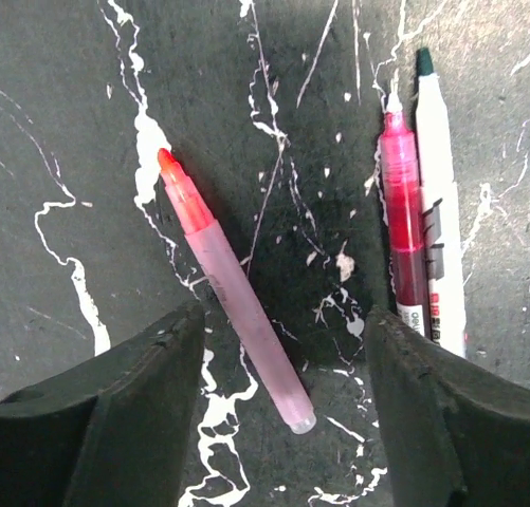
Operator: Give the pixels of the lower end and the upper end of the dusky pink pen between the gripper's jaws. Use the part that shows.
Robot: x=305, y=432 and x=160, y=149
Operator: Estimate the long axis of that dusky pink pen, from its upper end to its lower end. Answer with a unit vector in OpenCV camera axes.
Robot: (0.42, 0.88, 0.24)
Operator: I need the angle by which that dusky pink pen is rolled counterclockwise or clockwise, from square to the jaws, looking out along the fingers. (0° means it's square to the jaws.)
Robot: 28° counterclockwise
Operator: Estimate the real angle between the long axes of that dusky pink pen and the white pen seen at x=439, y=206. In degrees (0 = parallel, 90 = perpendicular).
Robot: 14°
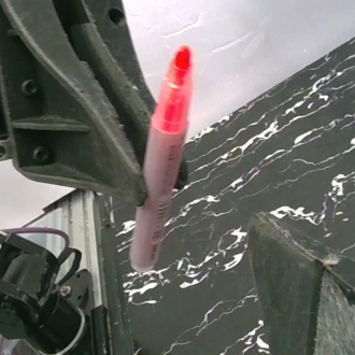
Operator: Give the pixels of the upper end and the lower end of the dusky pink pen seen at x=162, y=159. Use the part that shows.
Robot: x=184, y=46 and x=141, y=272
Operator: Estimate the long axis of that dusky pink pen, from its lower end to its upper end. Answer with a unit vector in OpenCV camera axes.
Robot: (0.16, -0.68, -0.71)
